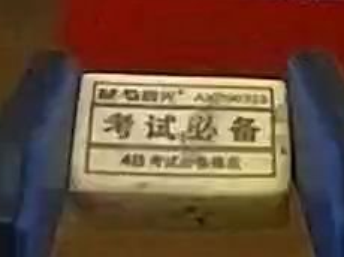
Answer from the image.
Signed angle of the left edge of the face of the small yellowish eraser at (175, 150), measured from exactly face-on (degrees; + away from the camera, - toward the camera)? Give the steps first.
Normal (right, down, forward): x=-0.04, y=-0.57, z=-0.82
Result: 3
